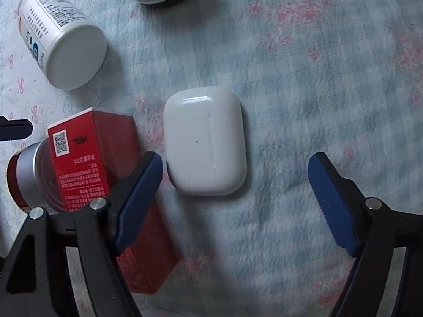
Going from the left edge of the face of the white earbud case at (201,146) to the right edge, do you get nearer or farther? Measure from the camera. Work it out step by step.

Normal (right, down, forward): (-0.16, 0.14, -0.98)
Result: nearer

